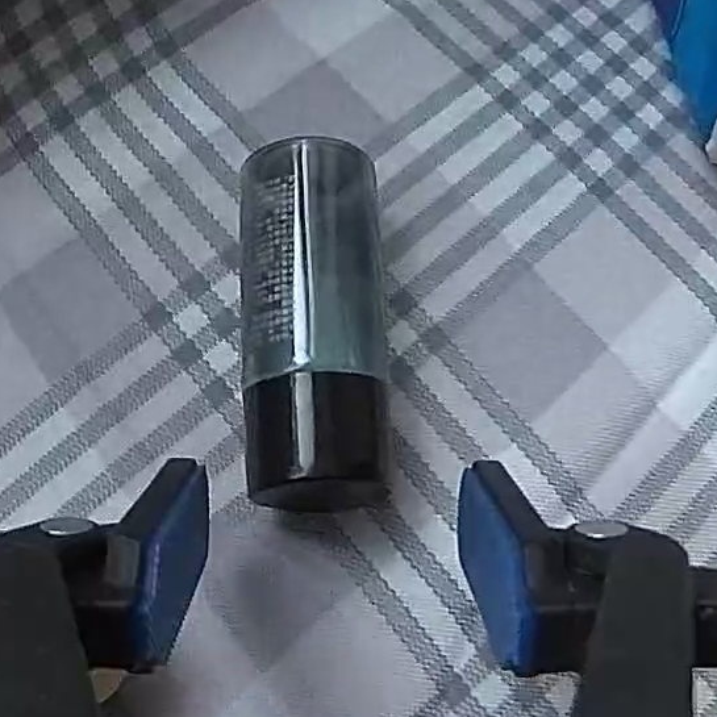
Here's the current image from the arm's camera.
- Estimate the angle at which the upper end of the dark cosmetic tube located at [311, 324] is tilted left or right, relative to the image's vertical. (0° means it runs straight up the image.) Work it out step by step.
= Ends: upper [306, 136]; lower [317, 511]
Result: left by 2°
